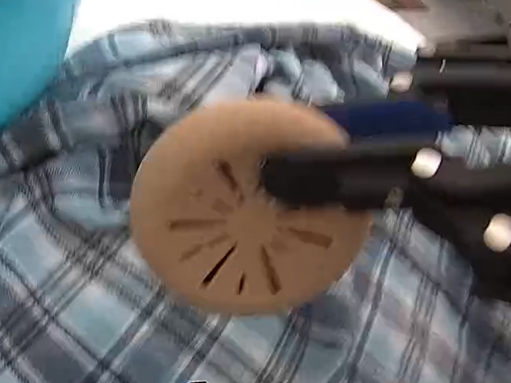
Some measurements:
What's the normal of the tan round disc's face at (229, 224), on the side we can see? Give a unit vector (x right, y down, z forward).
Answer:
(0.06, 0.48, -0.88)
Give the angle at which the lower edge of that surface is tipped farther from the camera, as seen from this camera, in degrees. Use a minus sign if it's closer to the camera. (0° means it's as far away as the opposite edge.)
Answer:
32
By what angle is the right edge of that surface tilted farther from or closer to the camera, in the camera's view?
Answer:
0 deg.
